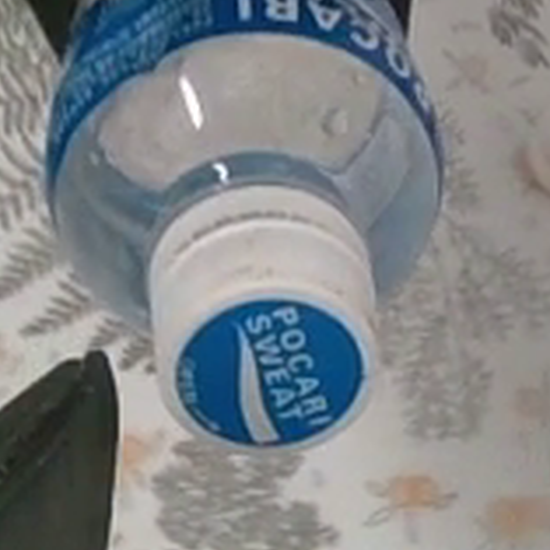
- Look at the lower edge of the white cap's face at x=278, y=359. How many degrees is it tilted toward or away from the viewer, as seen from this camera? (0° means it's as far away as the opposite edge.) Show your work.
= Normal (right, down, forward): [0.09, 0.51, -0.86]
Result: 34 deg away
